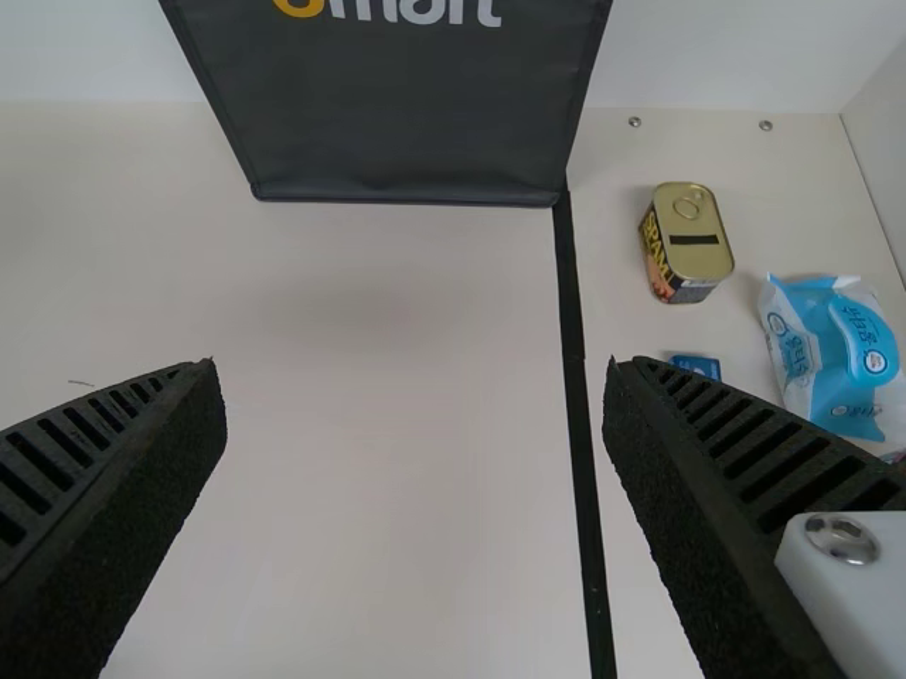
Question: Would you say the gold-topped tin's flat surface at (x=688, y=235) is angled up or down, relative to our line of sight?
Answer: up

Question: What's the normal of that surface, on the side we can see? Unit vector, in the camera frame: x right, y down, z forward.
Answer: (0.01, -0.43, -0.90)

